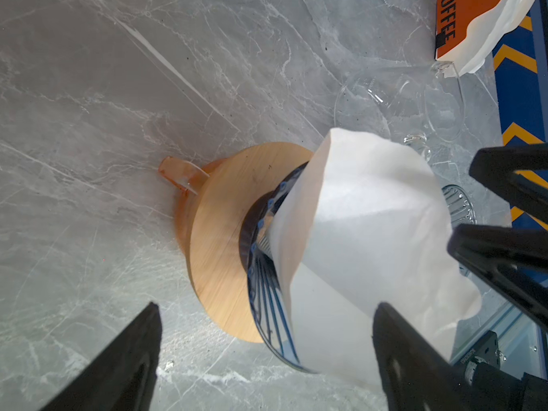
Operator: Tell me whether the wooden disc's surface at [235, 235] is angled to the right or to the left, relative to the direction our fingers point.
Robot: Right.
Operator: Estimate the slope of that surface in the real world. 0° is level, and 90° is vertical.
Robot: 2 degrees.
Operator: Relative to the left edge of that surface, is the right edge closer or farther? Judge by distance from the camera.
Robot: Farther.
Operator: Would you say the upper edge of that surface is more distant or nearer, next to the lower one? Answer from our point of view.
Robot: Nearer.
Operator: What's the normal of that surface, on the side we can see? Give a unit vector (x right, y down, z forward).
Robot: x=0.47, y=0.08, z=-0.88
